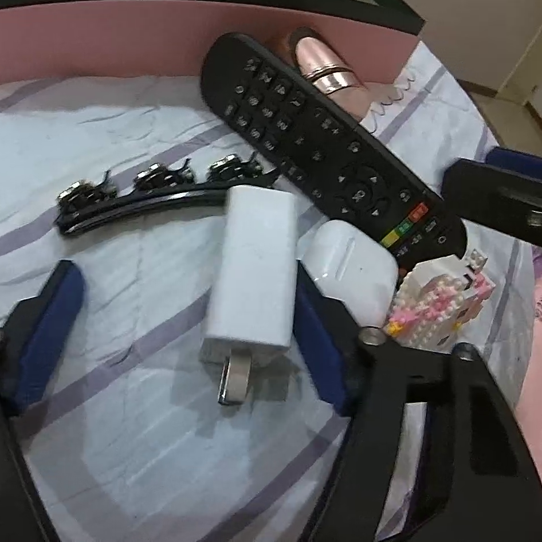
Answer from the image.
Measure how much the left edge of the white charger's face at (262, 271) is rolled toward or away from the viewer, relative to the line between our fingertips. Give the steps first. Normal (right, down, forward): [0.26, -0.37, -0.89]
Line between the fingertips: [0.96, -0.03, 0.27]
Result: Toward the viewer by 1 degree.
